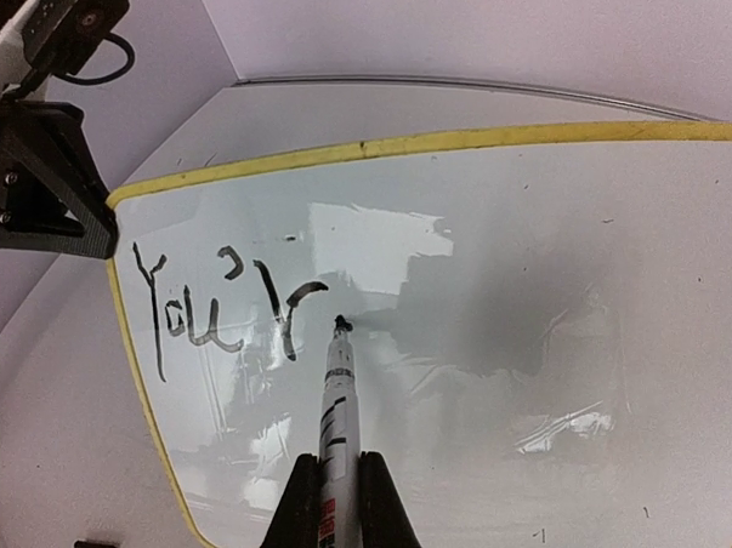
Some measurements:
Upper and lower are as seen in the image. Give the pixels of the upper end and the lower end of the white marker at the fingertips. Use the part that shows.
[340, 315] and [338, 547]

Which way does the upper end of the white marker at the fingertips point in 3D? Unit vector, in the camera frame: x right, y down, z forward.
x=-0.05, y=-0.45, z=0.89

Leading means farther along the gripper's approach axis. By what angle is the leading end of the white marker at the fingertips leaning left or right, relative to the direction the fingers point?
0 deg.

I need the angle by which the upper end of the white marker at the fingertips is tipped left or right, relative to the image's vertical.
0 deg.

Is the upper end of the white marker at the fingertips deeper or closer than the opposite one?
Deeper.

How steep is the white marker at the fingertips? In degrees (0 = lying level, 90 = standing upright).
24 deg.

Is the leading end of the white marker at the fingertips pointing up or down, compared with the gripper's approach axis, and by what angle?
Down by 2 deg.

